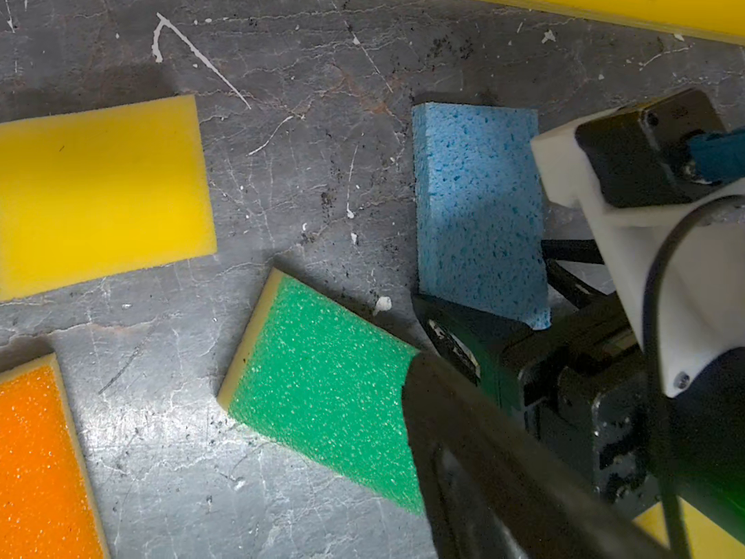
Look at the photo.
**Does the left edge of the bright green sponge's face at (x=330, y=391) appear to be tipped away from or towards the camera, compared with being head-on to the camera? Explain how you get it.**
Normal (right, down, forward): (0.51, 0.16, -0.84)
Result: Towards.

